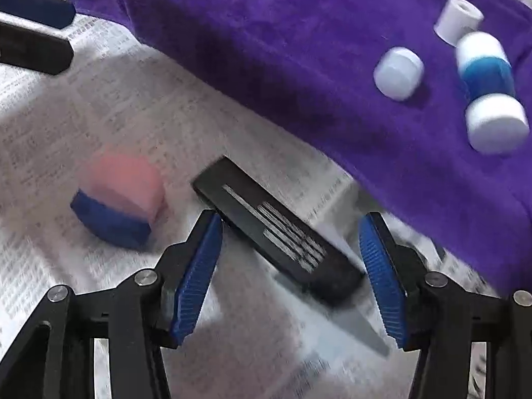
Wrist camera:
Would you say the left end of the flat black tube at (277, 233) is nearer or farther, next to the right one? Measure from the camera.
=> farther
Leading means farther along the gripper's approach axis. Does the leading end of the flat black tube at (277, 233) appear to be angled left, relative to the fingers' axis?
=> yes
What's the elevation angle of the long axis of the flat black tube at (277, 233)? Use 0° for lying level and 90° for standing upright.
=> 1°
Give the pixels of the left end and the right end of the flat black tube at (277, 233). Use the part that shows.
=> (206, 165) and (351, 296)
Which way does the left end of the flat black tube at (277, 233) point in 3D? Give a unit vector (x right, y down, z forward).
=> (-0.72, -0.65, 0.26)
